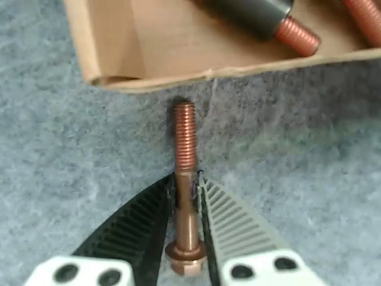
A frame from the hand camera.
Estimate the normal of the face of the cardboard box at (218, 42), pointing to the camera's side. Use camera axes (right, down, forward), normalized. x=0.00, y=0.18, z=-0.98
